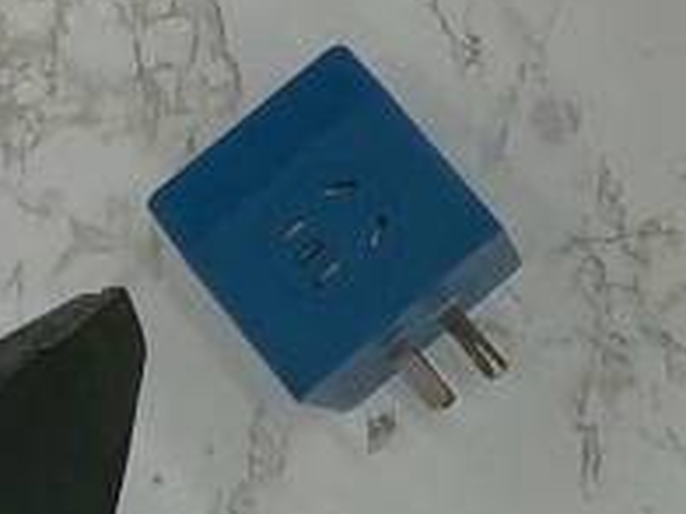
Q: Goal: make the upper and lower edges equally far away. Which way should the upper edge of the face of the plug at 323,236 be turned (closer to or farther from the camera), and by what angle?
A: turn it closer to the camera by 9 deg
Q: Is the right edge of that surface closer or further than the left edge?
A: closer
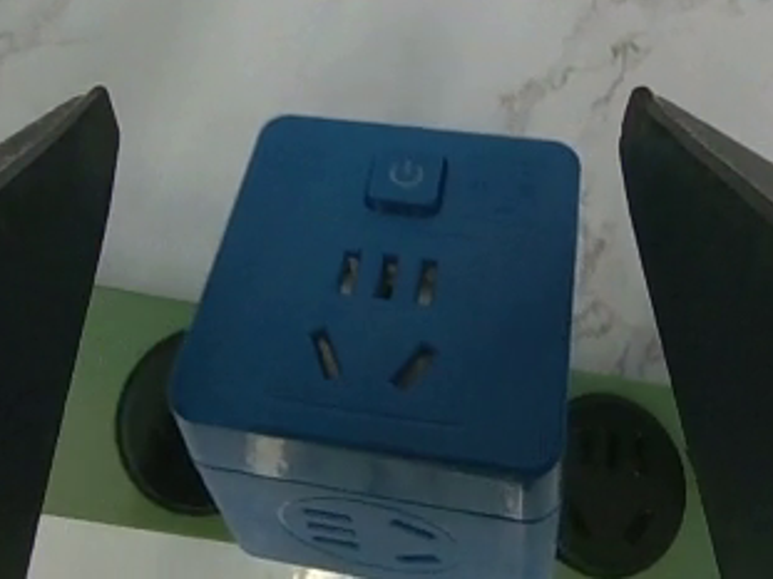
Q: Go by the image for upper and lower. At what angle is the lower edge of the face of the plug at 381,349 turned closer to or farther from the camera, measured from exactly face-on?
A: closer by 26 deg
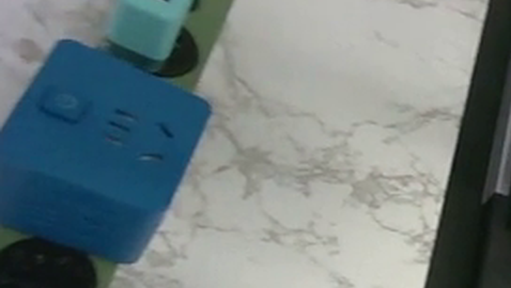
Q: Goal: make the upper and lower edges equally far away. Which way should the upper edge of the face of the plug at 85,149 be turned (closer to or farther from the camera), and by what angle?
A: turn it closer to the camera by 28 deg
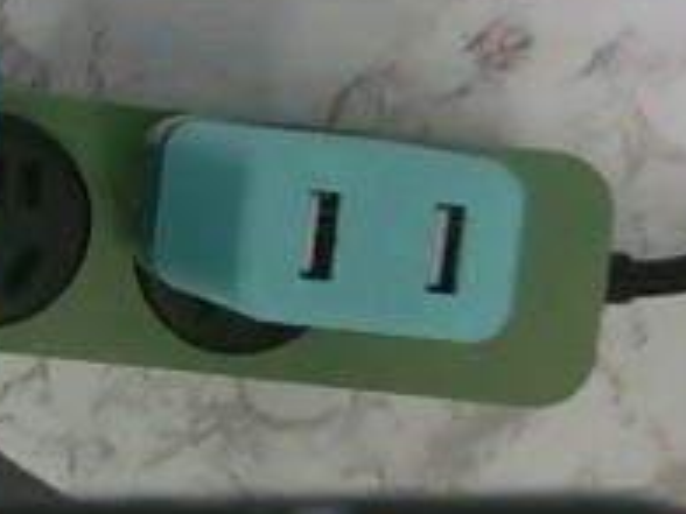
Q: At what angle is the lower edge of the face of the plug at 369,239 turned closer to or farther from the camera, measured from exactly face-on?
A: farther by 6 deg
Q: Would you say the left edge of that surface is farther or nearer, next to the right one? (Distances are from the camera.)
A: nearer
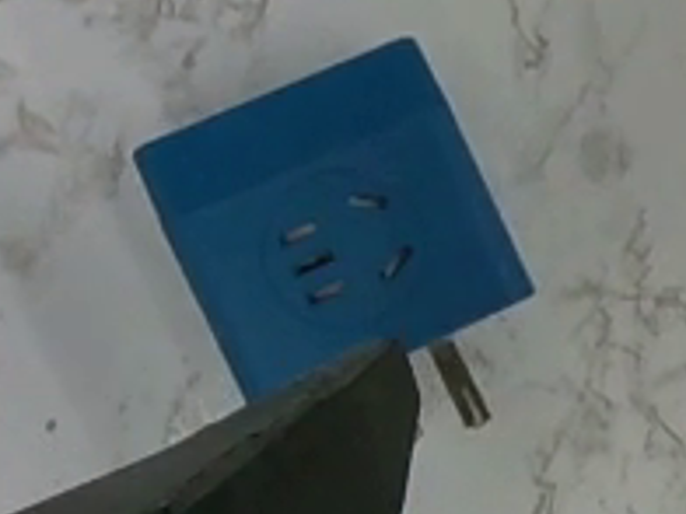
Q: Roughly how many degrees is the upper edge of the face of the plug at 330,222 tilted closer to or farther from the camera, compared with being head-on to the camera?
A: farther by 4 deg
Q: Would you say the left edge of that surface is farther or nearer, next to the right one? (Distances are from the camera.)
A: farther
